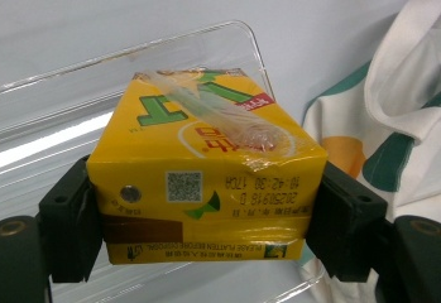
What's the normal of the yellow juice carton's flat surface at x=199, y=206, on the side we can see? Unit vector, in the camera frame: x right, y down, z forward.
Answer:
x=0.13, y=0.42, z=-0.90
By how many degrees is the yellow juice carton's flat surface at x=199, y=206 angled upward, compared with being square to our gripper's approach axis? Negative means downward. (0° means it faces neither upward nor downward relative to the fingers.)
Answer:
-7
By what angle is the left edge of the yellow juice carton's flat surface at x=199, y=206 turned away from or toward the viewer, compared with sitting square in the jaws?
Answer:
1 degree away.
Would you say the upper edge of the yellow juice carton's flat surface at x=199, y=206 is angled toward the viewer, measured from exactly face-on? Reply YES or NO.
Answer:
YES
